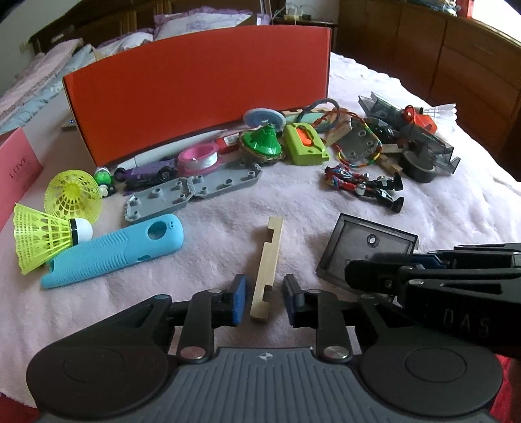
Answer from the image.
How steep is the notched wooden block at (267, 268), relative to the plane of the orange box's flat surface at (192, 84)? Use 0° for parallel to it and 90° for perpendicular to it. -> 50 degrees
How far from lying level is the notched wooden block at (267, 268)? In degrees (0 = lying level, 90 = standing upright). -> 3 degrees
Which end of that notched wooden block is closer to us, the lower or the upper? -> lower
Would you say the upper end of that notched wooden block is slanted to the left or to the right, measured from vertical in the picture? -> right
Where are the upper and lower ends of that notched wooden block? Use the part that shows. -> (279, 217) and (254, 320)
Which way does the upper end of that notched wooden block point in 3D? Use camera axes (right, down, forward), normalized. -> x=0.23, y=-0.77, z=0.60
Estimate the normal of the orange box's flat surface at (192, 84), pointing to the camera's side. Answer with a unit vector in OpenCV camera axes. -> x=0.44, y=0.62, z=-0.65
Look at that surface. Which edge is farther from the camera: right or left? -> right
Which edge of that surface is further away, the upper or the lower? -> lower
